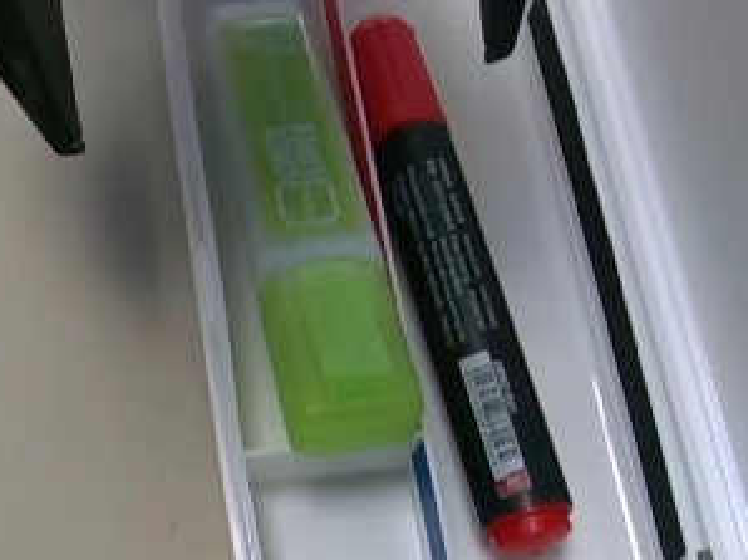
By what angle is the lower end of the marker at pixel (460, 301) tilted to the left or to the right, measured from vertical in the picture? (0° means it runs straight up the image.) 17 deg to the right
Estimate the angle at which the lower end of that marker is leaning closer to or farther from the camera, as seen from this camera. 28 deg closer to the camera
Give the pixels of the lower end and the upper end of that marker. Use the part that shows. (539, 556) and (370, 18)
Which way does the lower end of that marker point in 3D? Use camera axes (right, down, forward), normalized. x=0.27, y=0.84, z=-0.48
